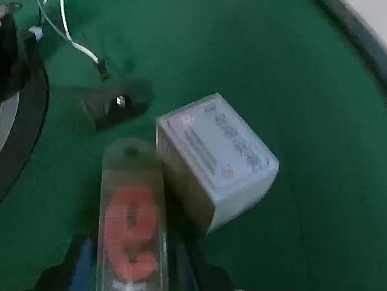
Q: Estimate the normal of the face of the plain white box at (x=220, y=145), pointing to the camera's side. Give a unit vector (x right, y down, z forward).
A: [0.19, -0.61, -0.77]
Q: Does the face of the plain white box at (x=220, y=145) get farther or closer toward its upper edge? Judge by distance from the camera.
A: farther
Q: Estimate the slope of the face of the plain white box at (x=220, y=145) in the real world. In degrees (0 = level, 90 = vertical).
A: 4°
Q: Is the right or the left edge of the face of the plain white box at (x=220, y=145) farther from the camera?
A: the right edge
